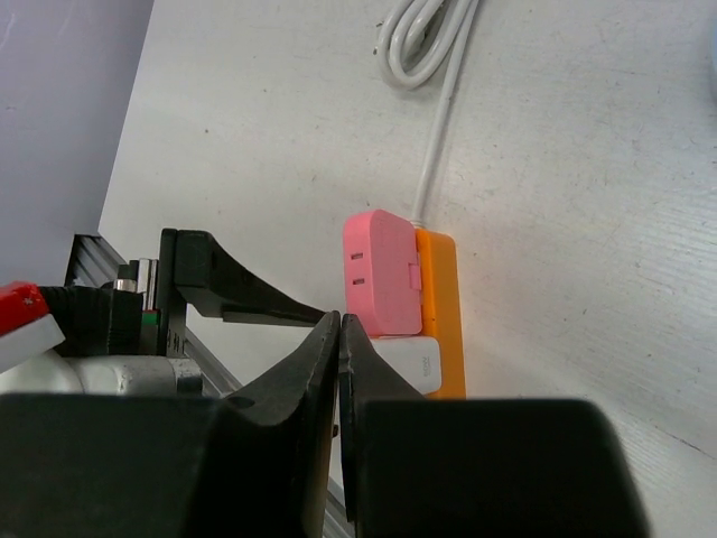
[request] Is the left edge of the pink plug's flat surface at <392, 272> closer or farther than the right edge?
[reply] Closer.
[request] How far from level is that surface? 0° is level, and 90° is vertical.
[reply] 89°.
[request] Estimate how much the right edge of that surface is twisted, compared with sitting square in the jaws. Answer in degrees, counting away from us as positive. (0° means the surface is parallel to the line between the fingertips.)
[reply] 51
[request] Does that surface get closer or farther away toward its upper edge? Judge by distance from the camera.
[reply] Farther away.
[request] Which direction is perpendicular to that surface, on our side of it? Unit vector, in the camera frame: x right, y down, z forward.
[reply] (0.77, -0.13, -0.62)
